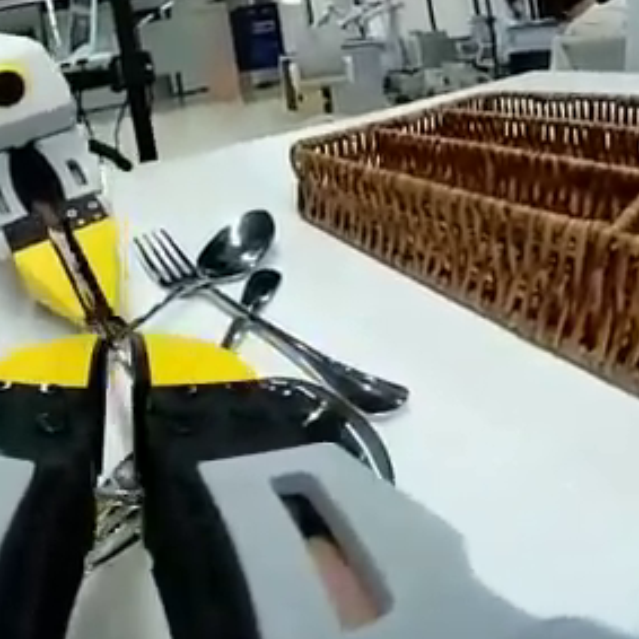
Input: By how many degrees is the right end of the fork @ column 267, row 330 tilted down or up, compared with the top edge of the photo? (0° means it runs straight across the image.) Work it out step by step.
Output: Ends: right column 398, row 412; left column 137, row 241
Result: Down by 33°.
